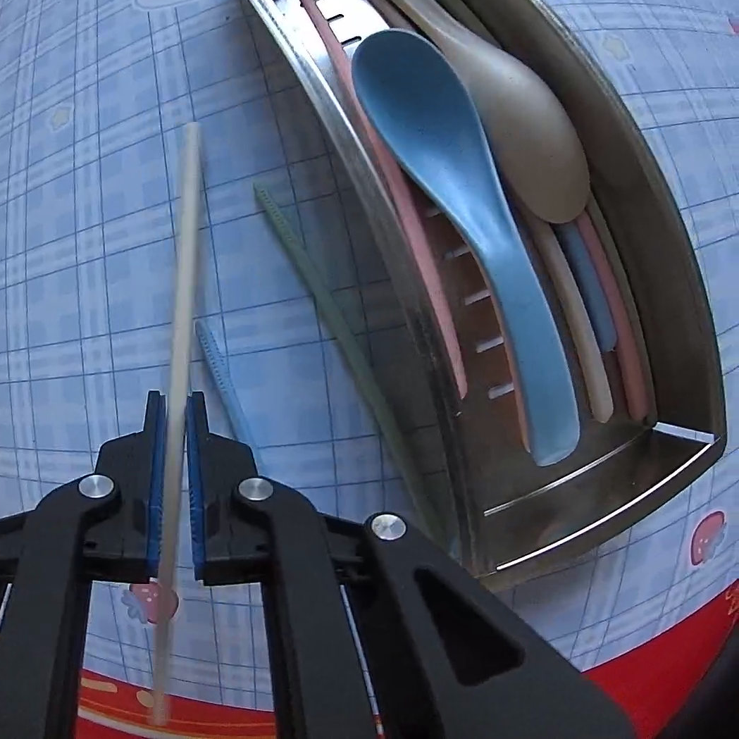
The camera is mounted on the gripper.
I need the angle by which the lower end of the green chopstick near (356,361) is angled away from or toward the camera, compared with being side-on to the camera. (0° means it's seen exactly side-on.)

2° toward the camera

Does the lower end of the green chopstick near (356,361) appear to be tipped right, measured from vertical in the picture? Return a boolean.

True

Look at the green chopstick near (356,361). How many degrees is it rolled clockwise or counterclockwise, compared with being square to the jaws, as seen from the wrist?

28° counterclockwise

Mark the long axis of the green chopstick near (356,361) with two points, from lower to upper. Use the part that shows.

(439,547) and (253,182)

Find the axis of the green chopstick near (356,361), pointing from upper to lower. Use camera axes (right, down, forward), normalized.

[0.47, 0.88, 0.00]

